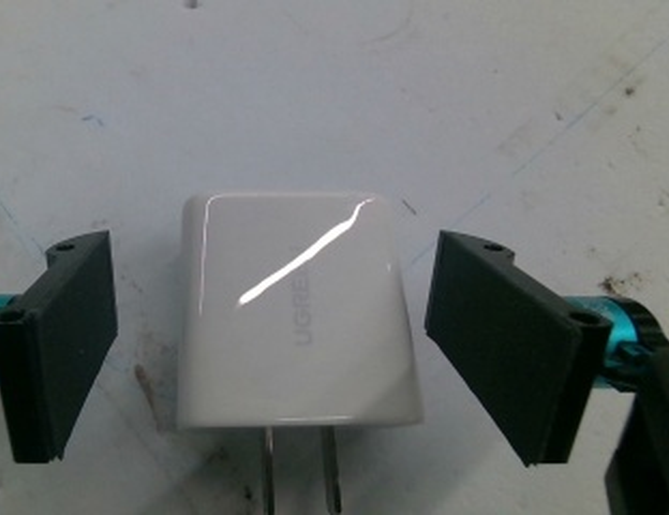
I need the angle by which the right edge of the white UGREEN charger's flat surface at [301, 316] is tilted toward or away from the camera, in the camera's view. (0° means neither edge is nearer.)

away by 11°

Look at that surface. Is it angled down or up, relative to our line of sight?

up

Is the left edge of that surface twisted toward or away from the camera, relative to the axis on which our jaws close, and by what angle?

toward by 2°

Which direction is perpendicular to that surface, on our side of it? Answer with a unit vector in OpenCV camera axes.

(0.24, -0.38, -0.89)

